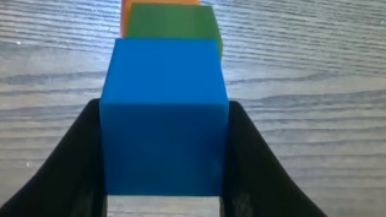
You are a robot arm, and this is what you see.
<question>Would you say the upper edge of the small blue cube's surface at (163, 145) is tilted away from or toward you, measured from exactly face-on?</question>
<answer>toward</answer>
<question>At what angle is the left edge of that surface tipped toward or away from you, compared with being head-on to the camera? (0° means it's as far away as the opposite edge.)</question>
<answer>0°</answer>
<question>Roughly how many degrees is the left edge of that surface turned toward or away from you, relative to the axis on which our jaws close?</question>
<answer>toward by 1°</answer>
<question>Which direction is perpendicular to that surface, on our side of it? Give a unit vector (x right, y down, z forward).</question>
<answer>x=0.07, y=0.53, z=-0.85</answer>
